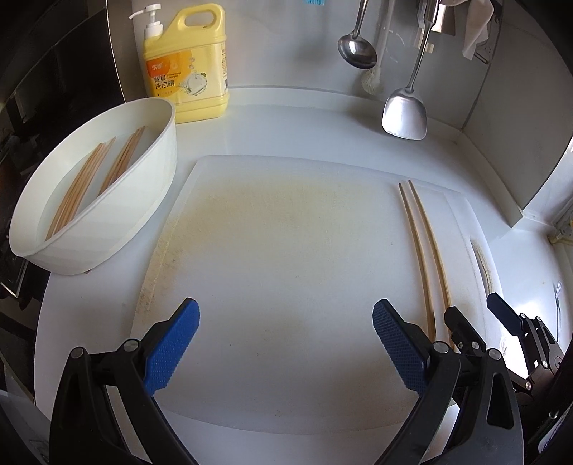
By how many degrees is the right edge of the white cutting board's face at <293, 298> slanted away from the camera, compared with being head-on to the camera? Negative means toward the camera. 5
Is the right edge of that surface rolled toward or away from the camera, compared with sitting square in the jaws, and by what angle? 2° away.
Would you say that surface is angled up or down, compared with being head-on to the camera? Up.
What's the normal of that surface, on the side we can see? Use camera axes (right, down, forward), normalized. x=0.05, y=-0.57, z=-0.82
